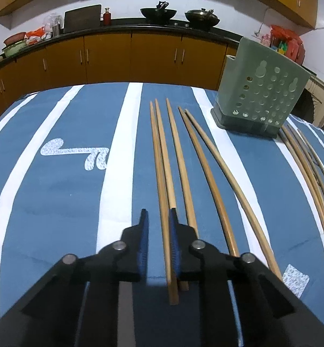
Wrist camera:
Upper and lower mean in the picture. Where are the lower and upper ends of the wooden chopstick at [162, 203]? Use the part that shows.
[173, 304] and [152, 101]
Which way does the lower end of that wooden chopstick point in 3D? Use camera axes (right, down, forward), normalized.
(0.09, 0.78, -0.62)
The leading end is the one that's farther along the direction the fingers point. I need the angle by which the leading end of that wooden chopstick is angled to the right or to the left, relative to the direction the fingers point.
5° to the left
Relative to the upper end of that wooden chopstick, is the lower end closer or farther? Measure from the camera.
closer
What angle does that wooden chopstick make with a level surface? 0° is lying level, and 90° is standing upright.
0°
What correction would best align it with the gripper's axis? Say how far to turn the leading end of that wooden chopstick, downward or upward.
turn it 37° downward
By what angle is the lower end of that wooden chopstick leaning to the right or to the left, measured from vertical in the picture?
6° to the right
